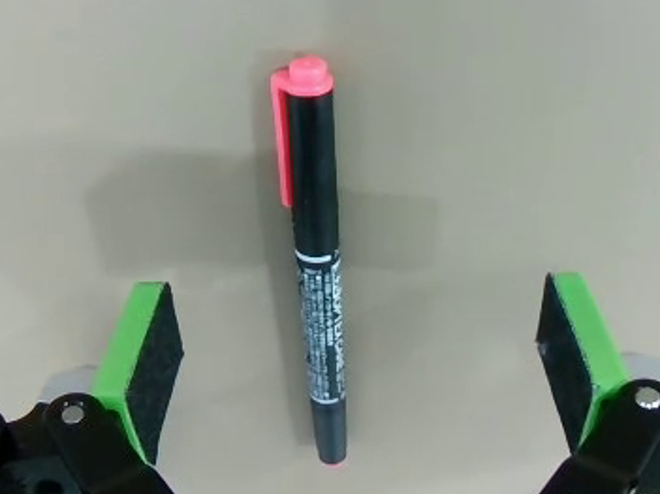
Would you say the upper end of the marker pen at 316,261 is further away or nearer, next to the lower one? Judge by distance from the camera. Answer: nearer
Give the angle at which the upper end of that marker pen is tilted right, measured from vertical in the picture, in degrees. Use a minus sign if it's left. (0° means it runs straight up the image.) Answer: -5
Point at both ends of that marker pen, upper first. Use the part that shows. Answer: 299,57 and 337,464
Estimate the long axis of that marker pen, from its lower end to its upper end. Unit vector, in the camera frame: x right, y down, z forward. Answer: [-0.06, -0.80, -0.59]
